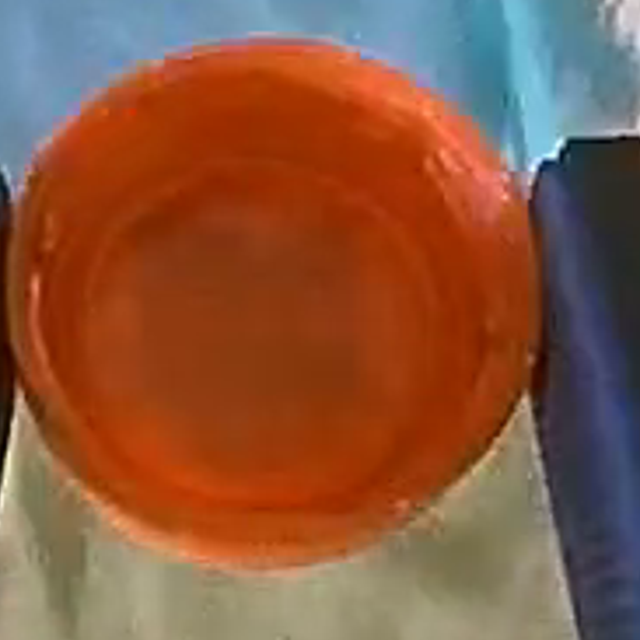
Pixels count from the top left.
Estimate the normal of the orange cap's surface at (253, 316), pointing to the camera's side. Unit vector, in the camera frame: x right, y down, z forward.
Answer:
x=0.04, y=0.05, z=-1.00
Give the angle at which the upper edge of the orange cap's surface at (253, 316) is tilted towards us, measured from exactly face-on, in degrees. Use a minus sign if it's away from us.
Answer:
3
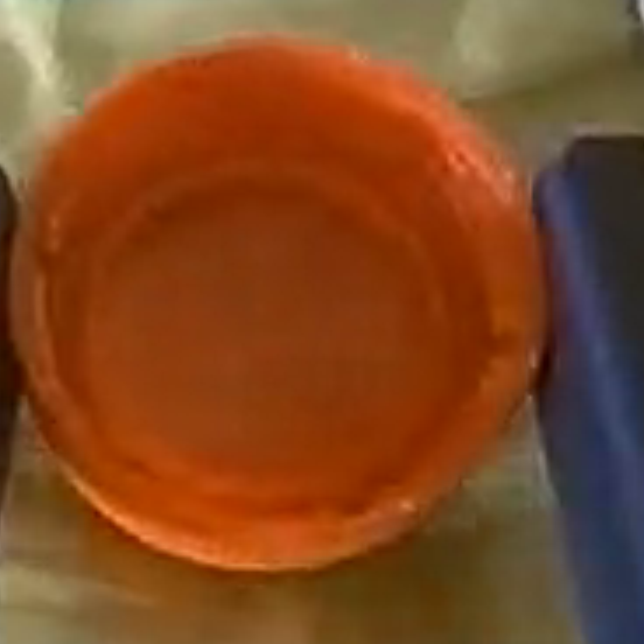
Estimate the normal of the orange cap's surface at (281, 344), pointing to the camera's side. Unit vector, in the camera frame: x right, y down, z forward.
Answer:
x=0.03, y=-0.07, z=-1.00
